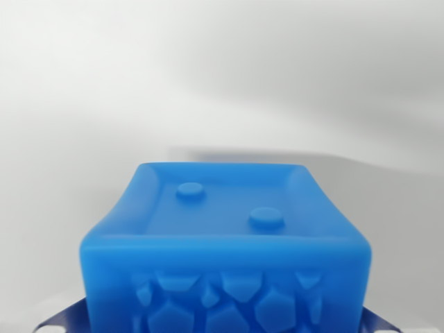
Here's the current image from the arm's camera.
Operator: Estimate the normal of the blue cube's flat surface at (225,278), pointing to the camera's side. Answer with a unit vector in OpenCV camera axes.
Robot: x=0.02, y=0.32, z=-0.95
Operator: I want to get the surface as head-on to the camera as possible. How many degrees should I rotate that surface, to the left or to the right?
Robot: turn it 2 degrees left
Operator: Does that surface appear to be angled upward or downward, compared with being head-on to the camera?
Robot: down
